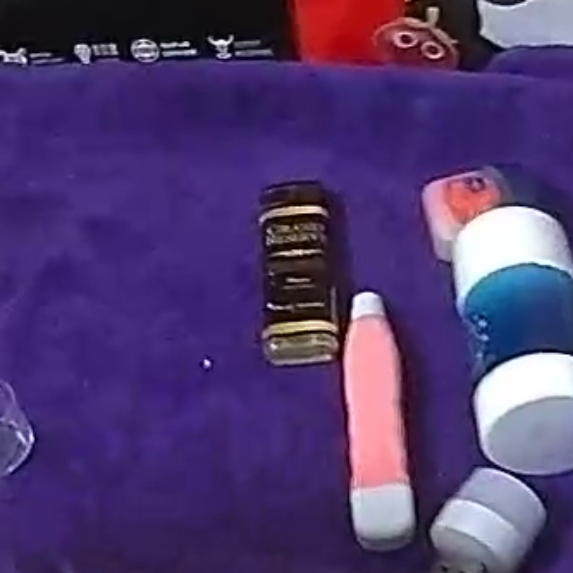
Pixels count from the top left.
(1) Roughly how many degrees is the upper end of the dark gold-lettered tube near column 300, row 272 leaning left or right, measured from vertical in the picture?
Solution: 1 degree left
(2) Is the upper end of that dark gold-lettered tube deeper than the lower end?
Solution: Yes
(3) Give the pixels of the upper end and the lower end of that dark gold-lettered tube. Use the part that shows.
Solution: column 298, row 181 and column 302, row 363
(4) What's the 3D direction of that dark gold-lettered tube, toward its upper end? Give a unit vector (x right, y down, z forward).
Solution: (-0.01, -0.70, 0.71)
